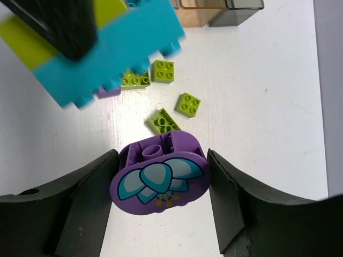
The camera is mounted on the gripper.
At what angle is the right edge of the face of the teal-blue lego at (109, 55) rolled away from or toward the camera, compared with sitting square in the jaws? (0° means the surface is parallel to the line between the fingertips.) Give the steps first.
Normal (right, down, forward): x=0.13, y=0.38, z=-0.92
Line between the fingertips: x=1.00, y=0.01, z=0.00
Result: 7 deg away from the camera
